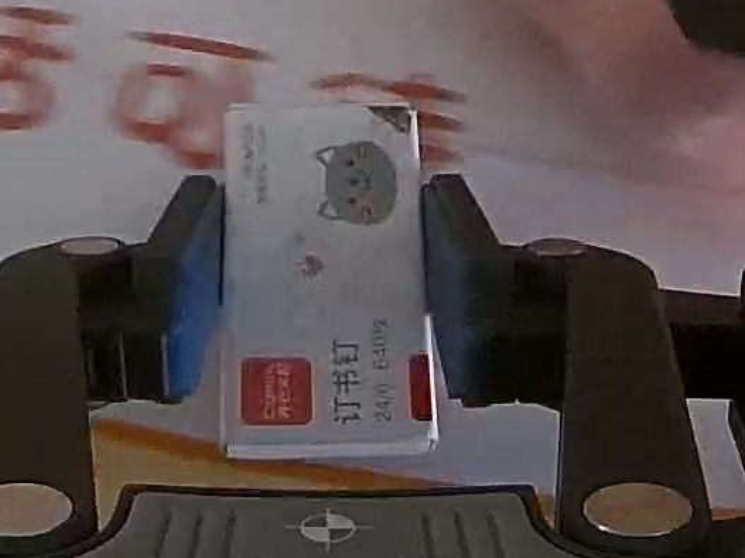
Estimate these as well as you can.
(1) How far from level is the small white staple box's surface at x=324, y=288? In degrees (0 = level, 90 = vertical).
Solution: 2°
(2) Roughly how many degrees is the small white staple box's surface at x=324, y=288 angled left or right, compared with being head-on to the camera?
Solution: 1° right
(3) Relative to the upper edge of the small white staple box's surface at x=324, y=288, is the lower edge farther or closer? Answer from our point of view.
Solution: Closer
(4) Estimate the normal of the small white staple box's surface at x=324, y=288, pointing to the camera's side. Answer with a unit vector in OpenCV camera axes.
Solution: x=0.05, y=-0.27, z=-0.96
